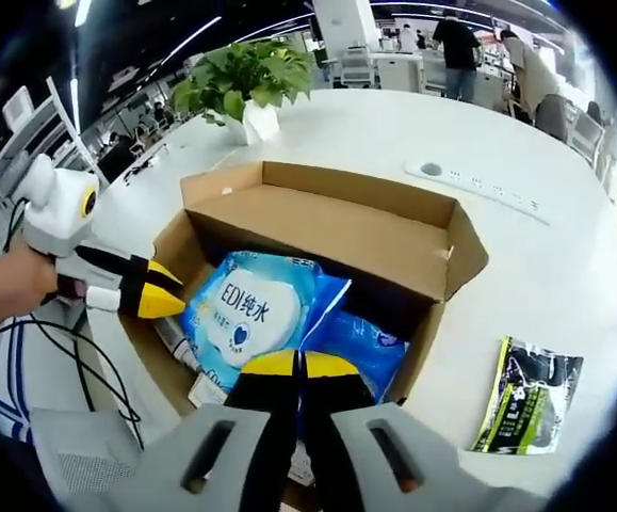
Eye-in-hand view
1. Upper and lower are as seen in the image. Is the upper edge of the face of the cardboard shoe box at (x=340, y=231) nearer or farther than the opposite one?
Farther
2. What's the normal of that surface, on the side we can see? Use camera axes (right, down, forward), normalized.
x=0.05, y=-0.86, z=-0.50
